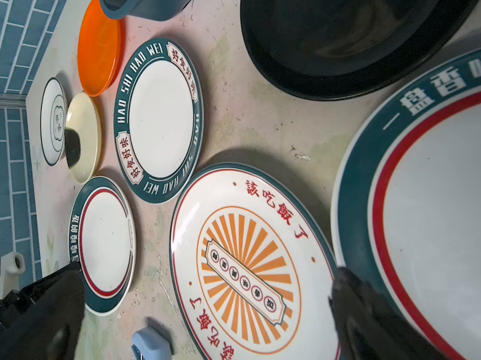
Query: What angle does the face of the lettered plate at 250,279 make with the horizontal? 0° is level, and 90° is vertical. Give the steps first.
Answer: Normal (right, down, forward): x=-0.61, y=0.12, z=-0.78
Up: x=-0.61, y=0.09, z=-0.79
Result: 2 degrees
